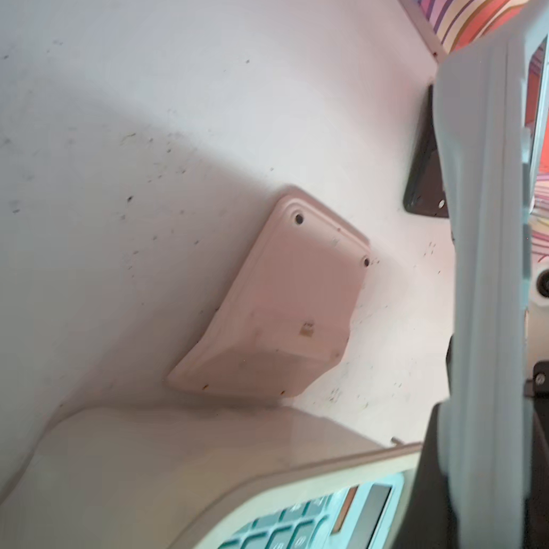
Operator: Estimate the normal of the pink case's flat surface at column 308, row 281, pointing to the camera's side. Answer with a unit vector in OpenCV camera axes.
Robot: x=0.62, y=0.08, z=-0.78
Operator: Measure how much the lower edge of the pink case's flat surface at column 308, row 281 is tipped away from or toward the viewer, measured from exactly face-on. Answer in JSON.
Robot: {"direction": "away", "degrees": 7}
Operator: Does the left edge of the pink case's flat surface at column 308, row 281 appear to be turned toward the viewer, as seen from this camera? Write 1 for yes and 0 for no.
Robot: 1
